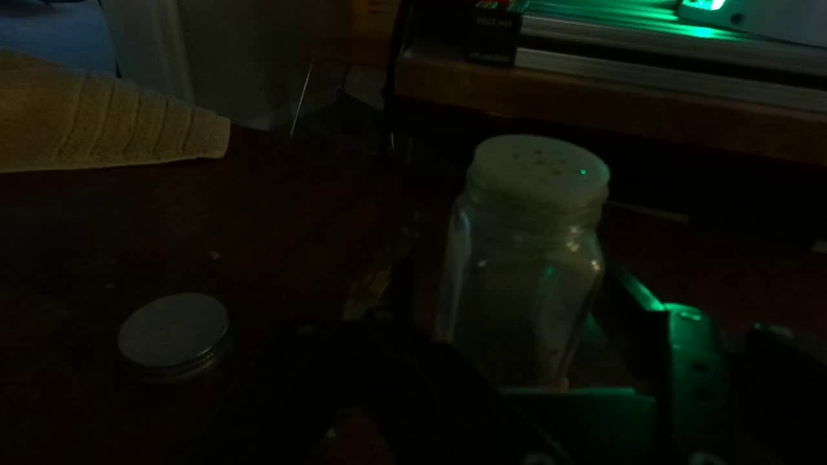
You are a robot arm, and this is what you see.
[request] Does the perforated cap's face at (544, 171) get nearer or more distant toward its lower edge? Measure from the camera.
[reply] Nearer.
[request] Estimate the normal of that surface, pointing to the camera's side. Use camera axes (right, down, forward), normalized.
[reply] [0.06, -0.80, -0.60]
